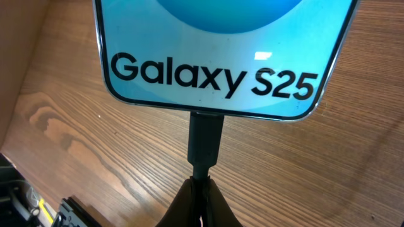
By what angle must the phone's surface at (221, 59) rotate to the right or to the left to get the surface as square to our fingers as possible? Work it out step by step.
Normal (right, down, forward): (-0.06, 0.42, -0.90)
Fingers: (0.00, -0.42, 0.91)
Result: turn it right by 4 degrees
